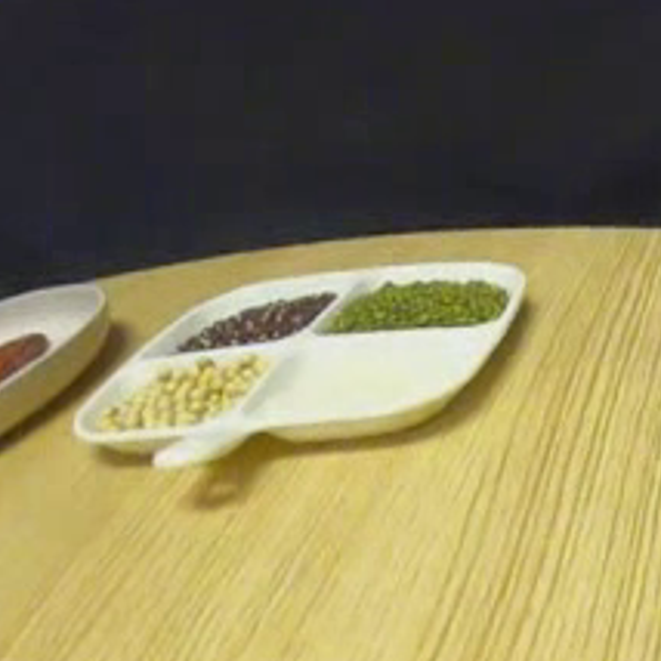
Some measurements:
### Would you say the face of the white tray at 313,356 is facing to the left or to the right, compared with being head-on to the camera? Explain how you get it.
Normal (right, down, forward): [-0.24, -0.89, -0.39]
Result: left

